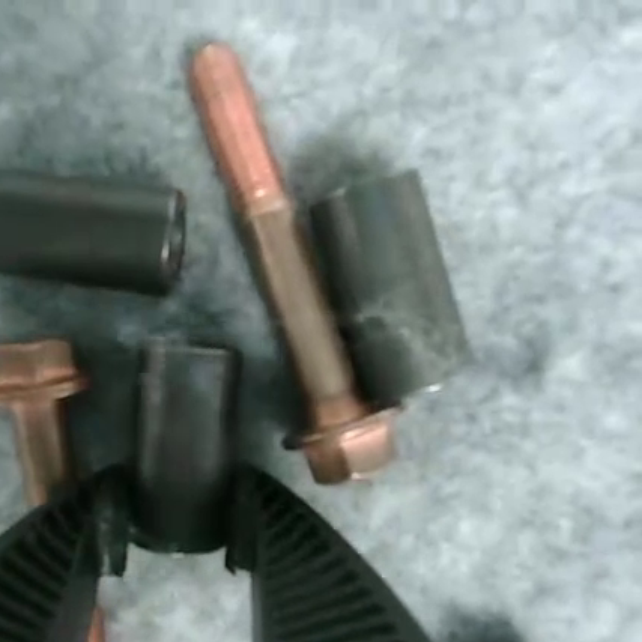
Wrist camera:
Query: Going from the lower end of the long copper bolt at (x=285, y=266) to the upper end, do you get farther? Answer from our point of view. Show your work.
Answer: Ends: upper (x=205, y=45); lower (x=362, y=474)
Axis, lower to upper (right, down, forward): [-0.34, -0.94, 0.08]
Result: yes
